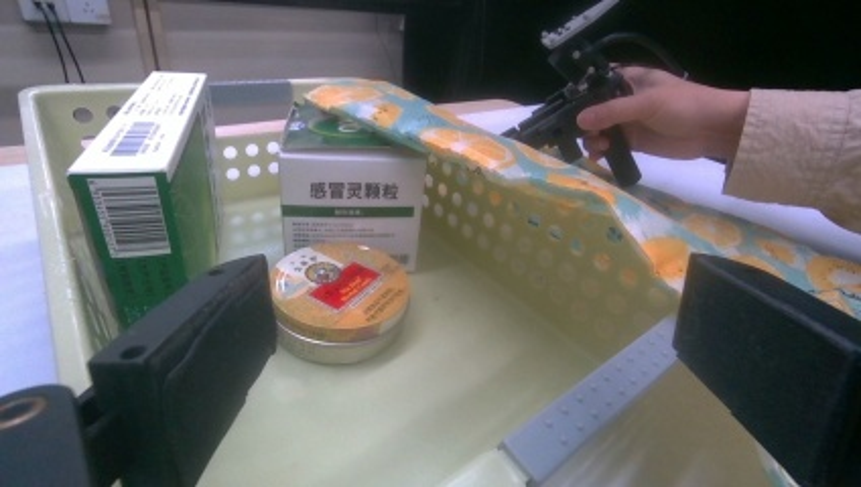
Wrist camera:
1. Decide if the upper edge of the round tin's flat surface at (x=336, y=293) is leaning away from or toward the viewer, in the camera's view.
away
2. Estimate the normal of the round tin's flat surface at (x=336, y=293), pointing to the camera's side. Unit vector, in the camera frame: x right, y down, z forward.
x=0.15, y=-0.79, z=-0.59
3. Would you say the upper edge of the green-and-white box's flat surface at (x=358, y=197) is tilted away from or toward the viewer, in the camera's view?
toward
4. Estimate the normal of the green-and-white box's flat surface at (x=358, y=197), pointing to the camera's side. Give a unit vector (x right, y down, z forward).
x=0.19, y=0.53, z=-0.83
